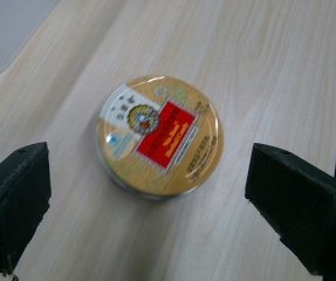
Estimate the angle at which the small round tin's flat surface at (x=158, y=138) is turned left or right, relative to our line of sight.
12° right

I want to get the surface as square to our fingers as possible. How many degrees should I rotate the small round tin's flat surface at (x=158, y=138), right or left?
turn it 5° left

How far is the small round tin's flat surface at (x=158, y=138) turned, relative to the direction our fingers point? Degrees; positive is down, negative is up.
-36

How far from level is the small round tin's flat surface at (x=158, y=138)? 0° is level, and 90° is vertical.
1°

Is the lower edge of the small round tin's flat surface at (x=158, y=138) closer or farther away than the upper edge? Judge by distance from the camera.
closer

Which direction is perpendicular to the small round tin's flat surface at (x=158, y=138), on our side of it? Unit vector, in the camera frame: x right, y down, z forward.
x=0.22, y=-0.32, z=-0.92

